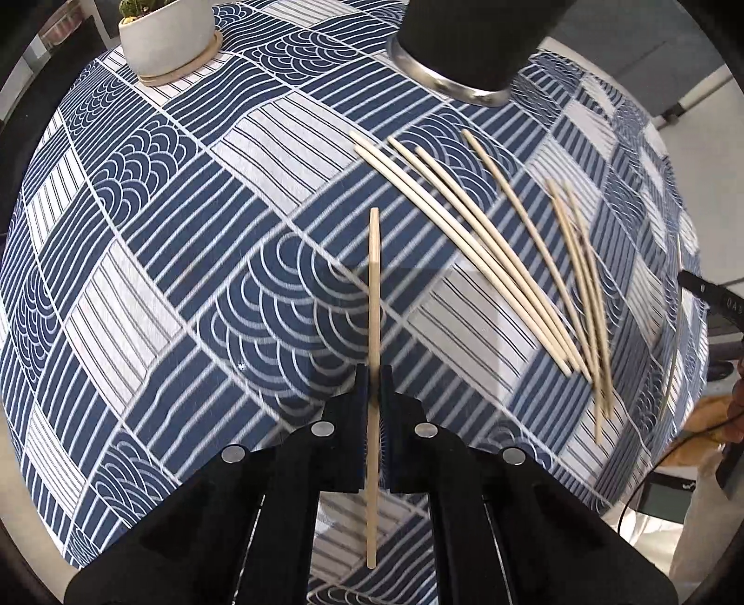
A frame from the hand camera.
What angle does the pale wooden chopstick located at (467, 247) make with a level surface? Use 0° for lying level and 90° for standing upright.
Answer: 0°
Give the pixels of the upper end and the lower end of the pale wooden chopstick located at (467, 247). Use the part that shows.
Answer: (349, 134) and (567, 376)
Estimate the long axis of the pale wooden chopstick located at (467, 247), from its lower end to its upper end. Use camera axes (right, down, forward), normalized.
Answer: (-0.70, -0.72, -0.02)
